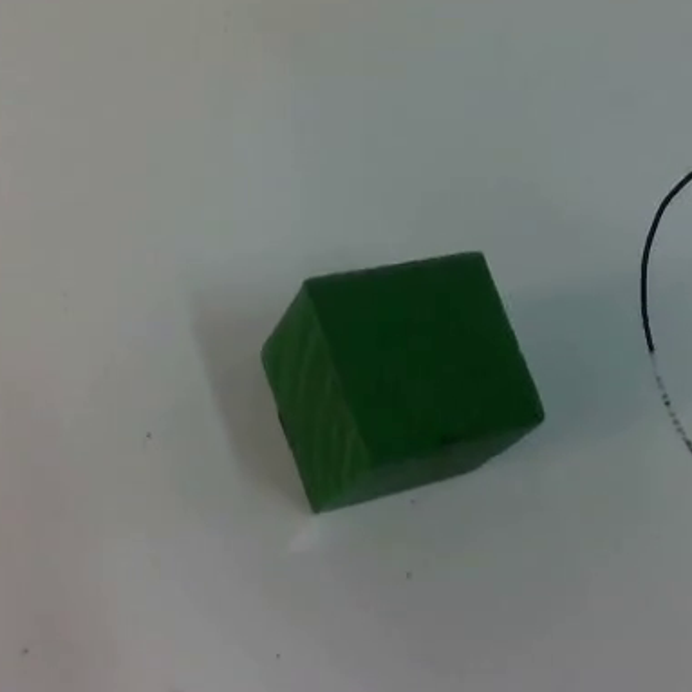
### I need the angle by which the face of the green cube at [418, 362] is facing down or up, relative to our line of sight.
25 degrees up

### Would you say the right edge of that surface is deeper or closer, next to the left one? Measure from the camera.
Deeper

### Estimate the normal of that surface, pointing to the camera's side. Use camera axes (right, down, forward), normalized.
x=0.27, y=-0.42, z=-0.87

